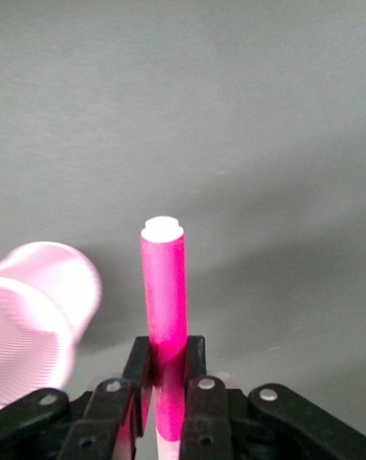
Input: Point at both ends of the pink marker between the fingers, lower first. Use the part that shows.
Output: (172, 459) and (164, 216)
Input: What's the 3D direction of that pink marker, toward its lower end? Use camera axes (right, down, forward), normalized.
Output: (0.01, 0.94, 0.35)
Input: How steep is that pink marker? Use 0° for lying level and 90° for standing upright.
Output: 8°
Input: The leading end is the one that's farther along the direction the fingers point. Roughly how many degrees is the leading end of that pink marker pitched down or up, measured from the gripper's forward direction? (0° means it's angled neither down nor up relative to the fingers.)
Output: down by 74°
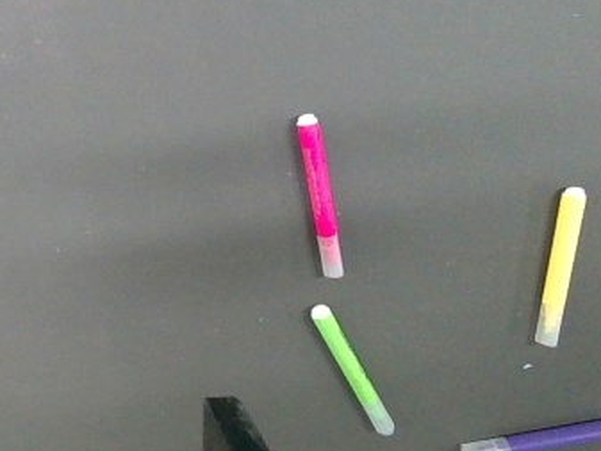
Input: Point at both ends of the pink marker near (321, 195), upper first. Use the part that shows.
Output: (306, 114) and (335, 277)
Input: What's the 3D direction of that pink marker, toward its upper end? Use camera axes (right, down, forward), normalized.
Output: (-0.15, -0.92, -0.35)
